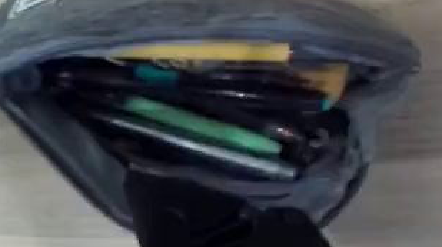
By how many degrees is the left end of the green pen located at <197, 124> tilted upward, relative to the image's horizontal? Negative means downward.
18
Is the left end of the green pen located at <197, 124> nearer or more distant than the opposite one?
more distant
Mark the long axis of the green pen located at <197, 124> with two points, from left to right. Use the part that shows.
<121, 100> and <280, 151>
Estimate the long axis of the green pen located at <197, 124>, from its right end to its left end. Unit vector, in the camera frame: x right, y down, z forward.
x=-0.94, y=-0.32, z=0.13
